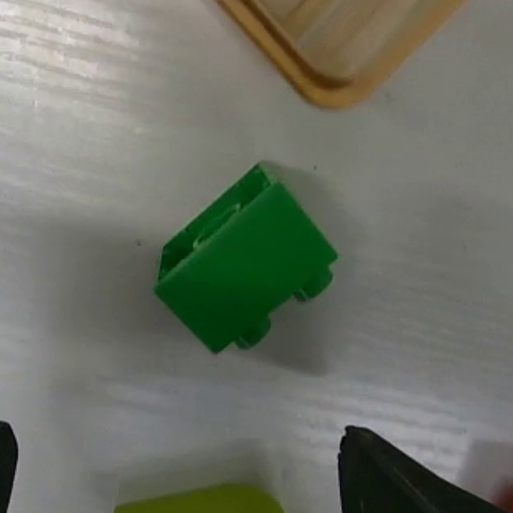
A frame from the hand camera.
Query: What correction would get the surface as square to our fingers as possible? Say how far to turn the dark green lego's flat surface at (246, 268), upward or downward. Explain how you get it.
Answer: Normal (right, down, forward): [0.08, 0.26, -0.96]
Fingers: [-0.06, -0.65, 0.76]
Result: turn it 26° down
